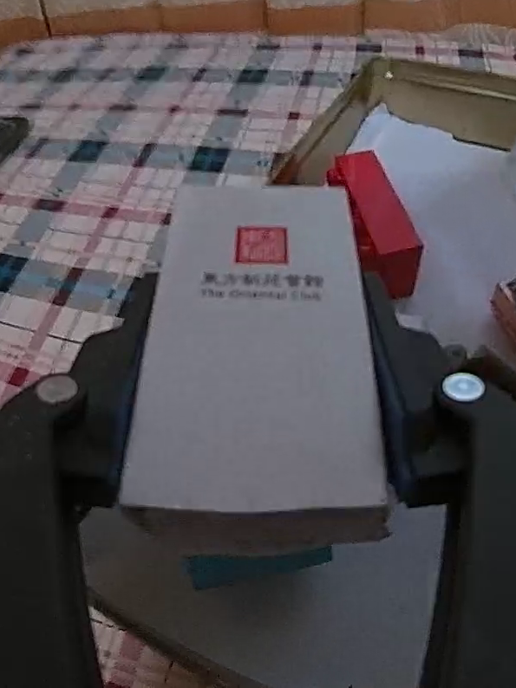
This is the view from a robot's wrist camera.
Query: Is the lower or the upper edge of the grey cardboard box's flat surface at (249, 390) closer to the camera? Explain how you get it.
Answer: Normal (right, down, forward): [0.02, -0.53, -0.85]
Result: the lower edge
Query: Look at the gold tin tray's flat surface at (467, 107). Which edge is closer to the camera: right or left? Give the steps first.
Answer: Normal (right, down, forward): [-0.48, 0.68, -0.56]
Result: the right edge
